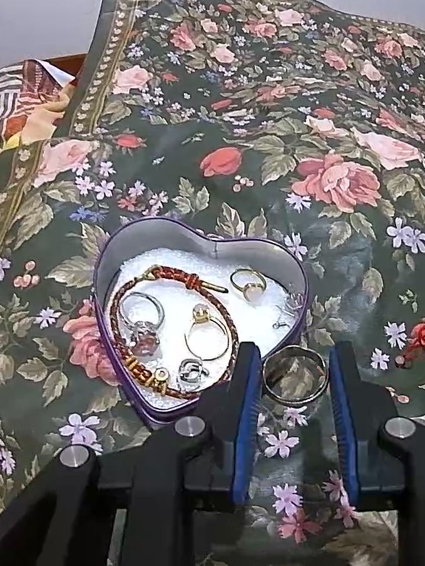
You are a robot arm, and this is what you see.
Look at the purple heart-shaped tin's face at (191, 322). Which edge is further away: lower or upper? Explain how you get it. Normal (right, down, forward): x=0.04, y=-0.54, z=-0.84
Result: Upper
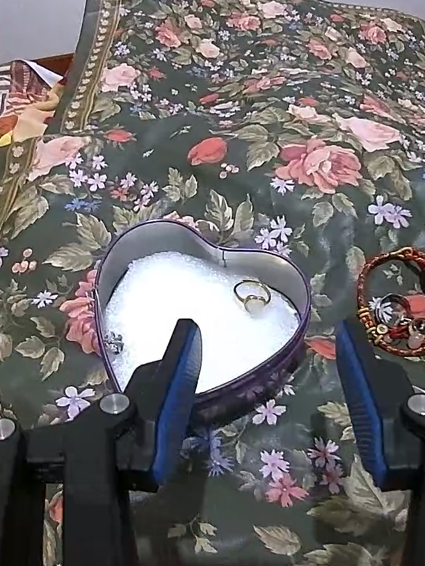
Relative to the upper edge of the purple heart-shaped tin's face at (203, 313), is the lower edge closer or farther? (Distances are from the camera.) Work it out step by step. Normal (right, down, forward): x=-0.01, y=-0.59, z=-0.81
Result: Closer
